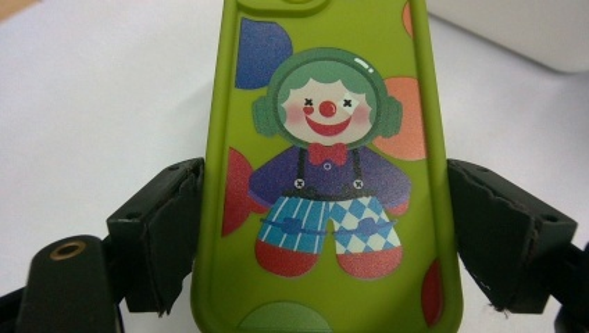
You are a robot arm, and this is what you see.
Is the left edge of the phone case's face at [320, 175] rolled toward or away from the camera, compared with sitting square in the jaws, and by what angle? 0 deg
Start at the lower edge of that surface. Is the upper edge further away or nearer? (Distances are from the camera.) Further away
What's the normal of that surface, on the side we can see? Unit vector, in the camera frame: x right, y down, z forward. (0.00, -0.28, -0.96)
